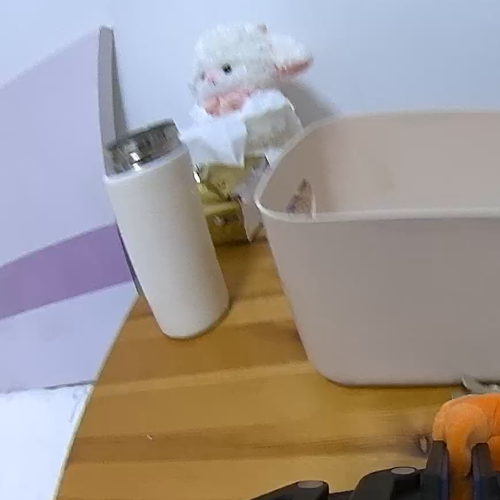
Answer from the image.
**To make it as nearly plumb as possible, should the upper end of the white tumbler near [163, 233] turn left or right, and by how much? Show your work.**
Ends: upper [138, 130]; lower [199, 334]
Axis, lower to upper (right, down, forward): x=-0.23, y=-0.86, z=-0.45
Up: x=-0.26, y=-0.86, z=-0.45
Result: turn it left by 2°

